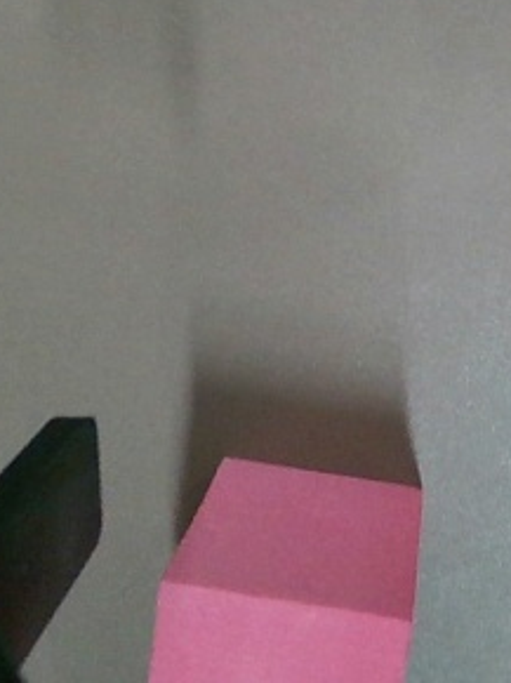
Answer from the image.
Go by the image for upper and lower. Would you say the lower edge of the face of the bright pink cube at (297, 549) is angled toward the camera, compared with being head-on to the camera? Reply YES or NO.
YES
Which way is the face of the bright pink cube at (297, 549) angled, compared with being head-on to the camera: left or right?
Right
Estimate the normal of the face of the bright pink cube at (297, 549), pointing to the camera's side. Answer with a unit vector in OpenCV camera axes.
[0.10, -0.91, -0.40]
